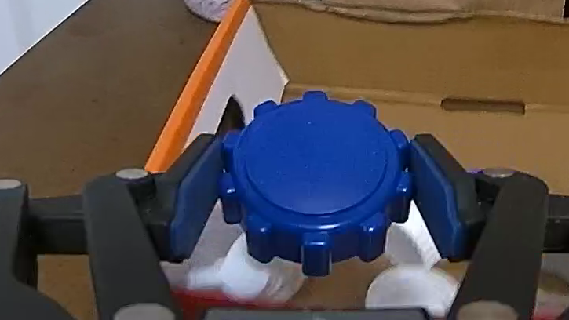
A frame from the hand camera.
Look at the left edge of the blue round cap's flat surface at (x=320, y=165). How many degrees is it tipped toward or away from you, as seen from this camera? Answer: Away by 2°
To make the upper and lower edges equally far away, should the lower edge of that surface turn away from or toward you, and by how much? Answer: Turn it away from me by 39°
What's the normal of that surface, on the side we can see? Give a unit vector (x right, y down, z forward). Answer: x=-0.07, y=-0.64, z=-0.76
